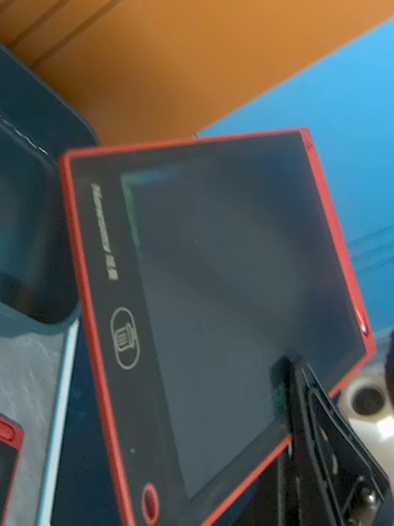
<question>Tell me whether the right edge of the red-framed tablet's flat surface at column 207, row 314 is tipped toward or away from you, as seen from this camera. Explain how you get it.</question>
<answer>Normal (right, down, forward): [0.69, -0.14, -0.71]
Result: away</answer>
